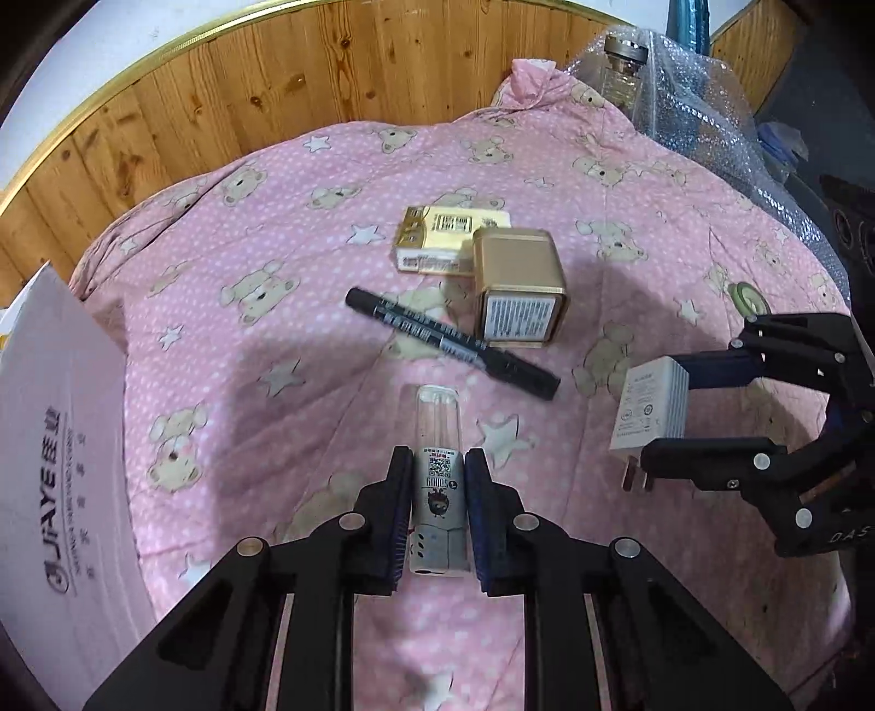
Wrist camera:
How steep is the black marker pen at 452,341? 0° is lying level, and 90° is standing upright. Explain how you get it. Ends: right 556,392; left 347,293
Axis, left to right (right, down, forward): x=0.85, y=0.42, z=-0.32
Up: x=-0.04, y=-0.53, z=-0.85
Result: 1°.
